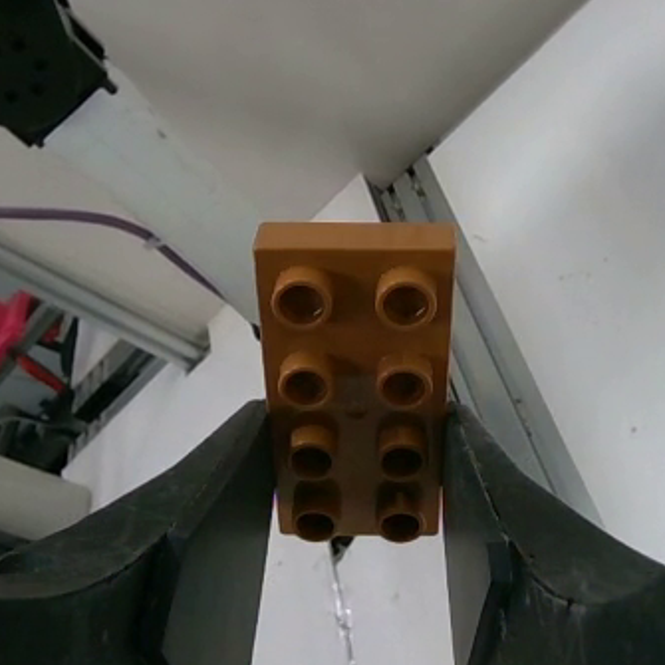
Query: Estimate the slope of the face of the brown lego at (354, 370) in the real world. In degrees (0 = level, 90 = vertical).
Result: 76 deg
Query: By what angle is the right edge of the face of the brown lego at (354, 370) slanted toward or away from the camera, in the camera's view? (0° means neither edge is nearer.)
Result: 1 deg toward the camera
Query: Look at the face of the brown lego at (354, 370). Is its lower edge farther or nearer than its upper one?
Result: farther
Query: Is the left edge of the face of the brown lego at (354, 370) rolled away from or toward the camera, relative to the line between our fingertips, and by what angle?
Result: 2 deg toward the camera
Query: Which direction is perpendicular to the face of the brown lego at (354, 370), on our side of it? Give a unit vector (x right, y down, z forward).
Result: (-0.04, 0.54, -0.84)
